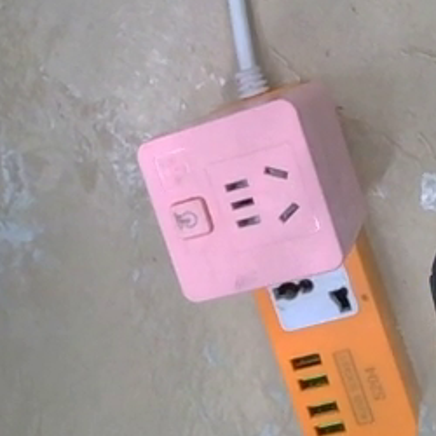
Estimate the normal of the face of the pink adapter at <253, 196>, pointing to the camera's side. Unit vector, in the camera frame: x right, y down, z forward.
x=-0.28, y=0.25, z=-0.92

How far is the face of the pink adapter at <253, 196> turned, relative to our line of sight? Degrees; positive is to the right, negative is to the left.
-14

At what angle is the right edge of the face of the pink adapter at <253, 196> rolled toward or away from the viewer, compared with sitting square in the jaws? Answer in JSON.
{"direction": "toward", "degrees": 14}

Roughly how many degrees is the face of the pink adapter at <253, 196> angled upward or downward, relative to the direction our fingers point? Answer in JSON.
{"direction": "up", "degrees": 39}

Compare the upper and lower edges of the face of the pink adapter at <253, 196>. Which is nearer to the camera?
The upper edge

